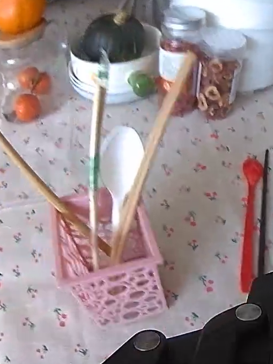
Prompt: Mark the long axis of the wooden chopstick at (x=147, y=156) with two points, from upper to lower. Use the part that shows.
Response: (x=192, y=53) and (x=114, y=263)

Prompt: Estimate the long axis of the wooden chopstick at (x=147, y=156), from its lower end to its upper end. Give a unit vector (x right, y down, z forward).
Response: (0.32, -0.88, -0.34)

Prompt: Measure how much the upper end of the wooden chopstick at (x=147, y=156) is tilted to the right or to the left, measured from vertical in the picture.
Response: 20° right

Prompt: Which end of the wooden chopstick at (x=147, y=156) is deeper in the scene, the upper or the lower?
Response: Lower

